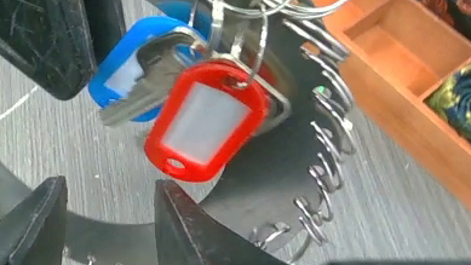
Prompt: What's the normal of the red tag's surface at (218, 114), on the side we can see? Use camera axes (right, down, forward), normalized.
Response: x=-0.08, y=0.42, z=-0.90

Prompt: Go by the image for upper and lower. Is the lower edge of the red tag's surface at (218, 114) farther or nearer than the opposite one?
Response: Farther.

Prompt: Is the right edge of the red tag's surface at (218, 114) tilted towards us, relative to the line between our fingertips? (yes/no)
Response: Yes.

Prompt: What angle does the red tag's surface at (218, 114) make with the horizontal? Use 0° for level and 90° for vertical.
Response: 56°.

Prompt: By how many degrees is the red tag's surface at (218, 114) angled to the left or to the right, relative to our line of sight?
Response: Left by 7°.

